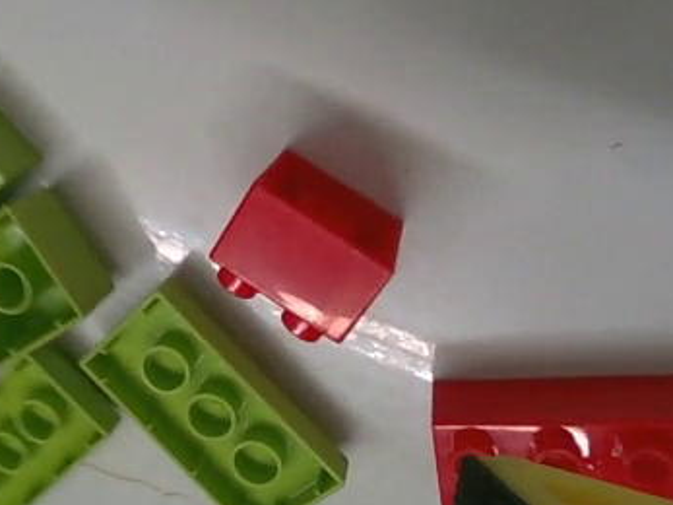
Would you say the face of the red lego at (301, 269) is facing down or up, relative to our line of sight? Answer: Down
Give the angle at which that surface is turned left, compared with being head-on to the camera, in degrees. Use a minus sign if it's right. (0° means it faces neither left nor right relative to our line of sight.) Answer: 10
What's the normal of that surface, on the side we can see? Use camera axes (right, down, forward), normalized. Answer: [-0.13, 0.31, -0.94]
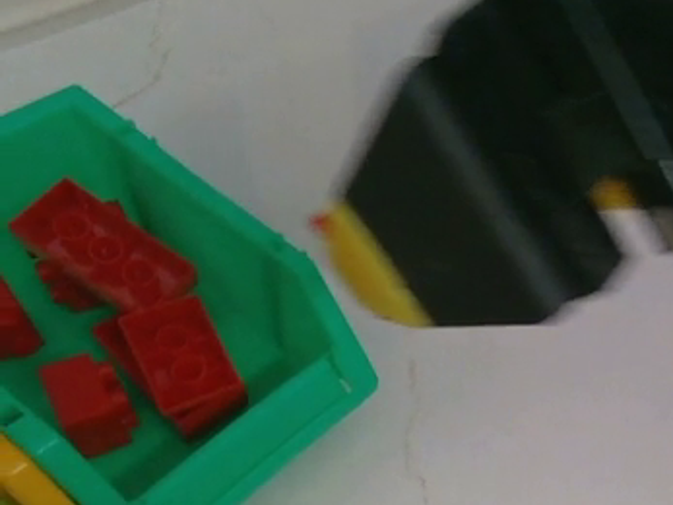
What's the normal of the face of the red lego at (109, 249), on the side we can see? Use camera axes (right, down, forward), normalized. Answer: [0.01, -0.29, -0.96]
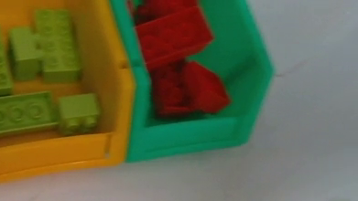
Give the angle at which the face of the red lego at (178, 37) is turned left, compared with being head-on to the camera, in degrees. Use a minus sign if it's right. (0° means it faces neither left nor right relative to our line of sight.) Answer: -32
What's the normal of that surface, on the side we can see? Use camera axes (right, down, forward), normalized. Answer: [0.51, -0.27, -0.82]
